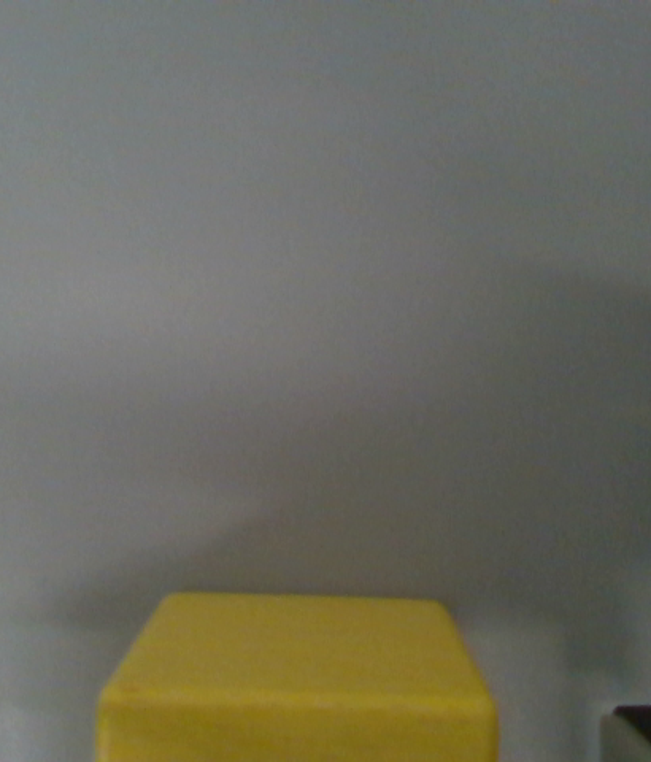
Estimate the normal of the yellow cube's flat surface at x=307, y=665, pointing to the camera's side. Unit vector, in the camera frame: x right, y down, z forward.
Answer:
x=0.03, y=-1.00, z=-0.05
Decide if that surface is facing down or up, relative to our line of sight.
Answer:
Up.
